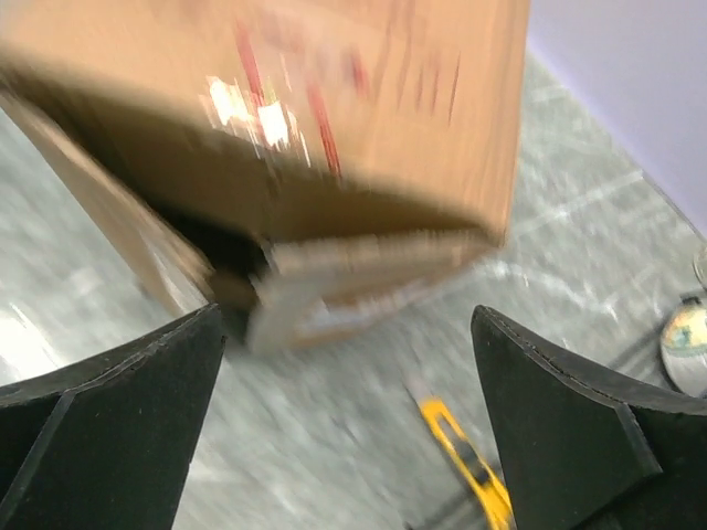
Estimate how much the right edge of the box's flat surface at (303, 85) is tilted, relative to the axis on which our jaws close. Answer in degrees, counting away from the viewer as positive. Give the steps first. Normal (right, down, forward): [0.24, -0.27, -0.93]
Line between the fingertips: [1.00, 0.00, -0.03]
Result: 16
